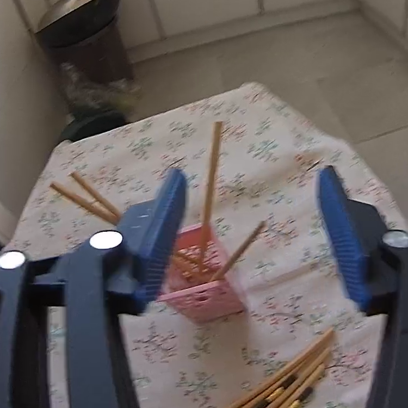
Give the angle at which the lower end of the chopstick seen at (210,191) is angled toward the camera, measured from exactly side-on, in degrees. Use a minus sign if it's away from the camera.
-19
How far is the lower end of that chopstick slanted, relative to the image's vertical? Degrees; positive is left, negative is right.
7
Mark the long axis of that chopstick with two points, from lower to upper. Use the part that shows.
(201,261) and (219,121)
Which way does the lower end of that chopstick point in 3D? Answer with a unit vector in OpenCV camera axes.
x=-0.12, y=0.93, z=0.35
